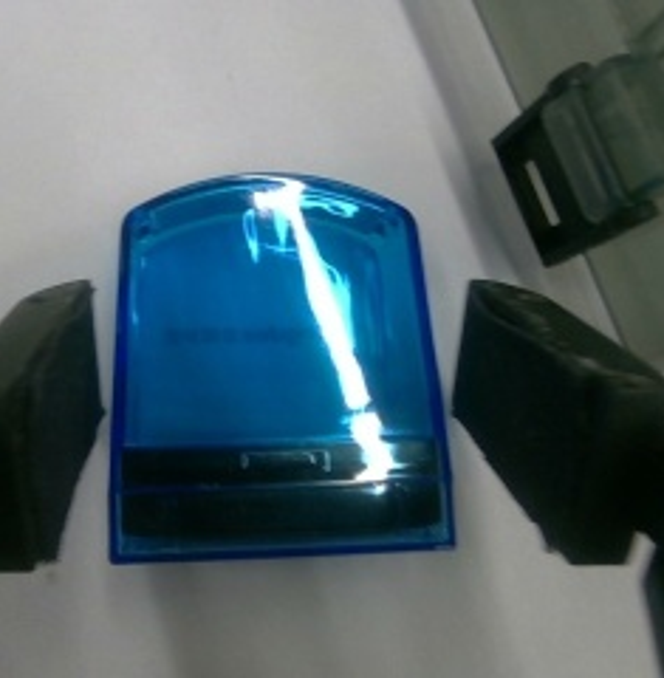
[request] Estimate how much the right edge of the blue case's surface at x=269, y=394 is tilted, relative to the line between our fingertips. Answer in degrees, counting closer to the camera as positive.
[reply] -2
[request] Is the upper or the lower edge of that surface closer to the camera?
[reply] lower
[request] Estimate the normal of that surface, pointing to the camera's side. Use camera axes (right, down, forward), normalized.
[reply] [0.19, -0.23, -0.95]
